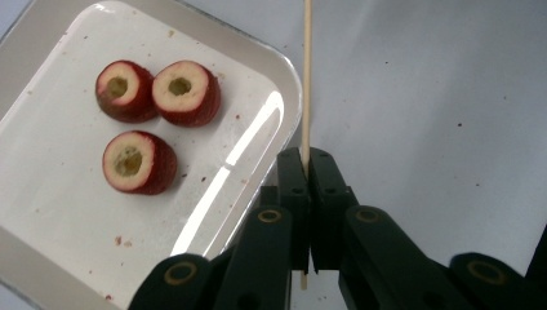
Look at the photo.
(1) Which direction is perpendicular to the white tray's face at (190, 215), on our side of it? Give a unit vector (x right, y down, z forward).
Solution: (-0.06, -0.15, -0.99)
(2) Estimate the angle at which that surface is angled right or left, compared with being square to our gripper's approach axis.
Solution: Left by 4°
